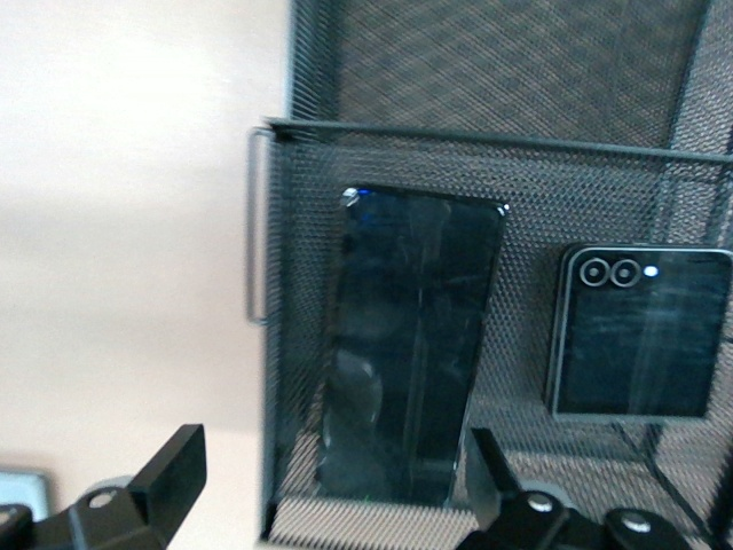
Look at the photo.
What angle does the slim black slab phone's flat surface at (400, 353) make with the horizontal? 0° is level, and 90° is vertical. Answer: 4°
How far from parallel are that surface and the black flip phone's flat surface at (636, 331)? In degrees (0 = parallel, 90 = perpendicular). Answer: 4°
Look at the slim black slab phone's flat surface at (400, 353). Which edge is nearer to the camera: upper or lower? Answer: Upper
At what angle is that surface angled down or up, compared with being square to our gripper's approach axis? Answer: Down by 8°
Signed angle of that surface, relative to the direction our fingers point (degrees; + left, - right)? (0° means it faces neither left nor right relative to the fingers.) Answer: 7
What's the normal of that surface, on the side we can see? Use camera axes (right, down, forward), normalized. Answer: (-0.12, 0.24, -0.96)
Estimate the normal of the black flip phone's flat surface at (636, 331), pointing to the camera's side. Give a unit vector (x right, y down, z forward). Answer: (-0.06, 0.22, -0.97)
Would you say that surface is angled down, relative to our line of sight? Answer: Yes
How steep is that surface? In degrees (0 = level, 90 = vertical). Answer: 1°
